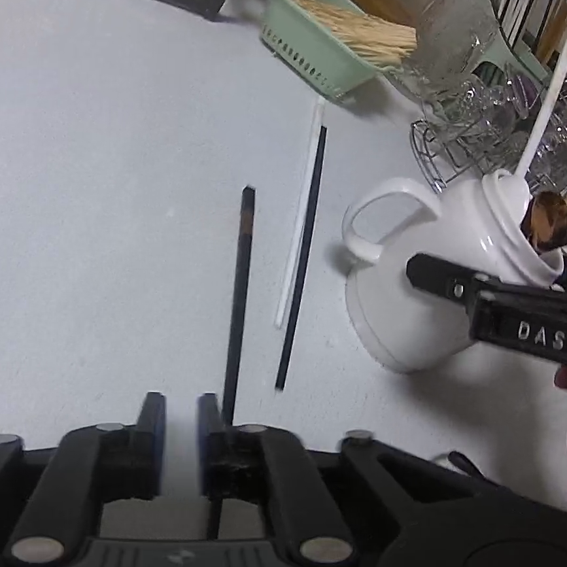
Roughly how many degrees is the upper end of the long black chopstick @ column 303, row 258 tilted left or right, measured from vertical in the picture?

10 deg right

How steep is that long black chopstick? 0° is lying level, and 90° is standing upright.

0 deg

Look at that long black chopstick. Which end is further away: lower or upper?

Upper

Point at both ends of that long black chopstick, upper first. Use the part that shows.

column 323, row 126 and column 278, row 390

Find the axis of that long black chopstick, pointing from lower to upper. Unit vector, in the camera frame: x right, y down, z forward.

[0.16, -0.77, 0.62]

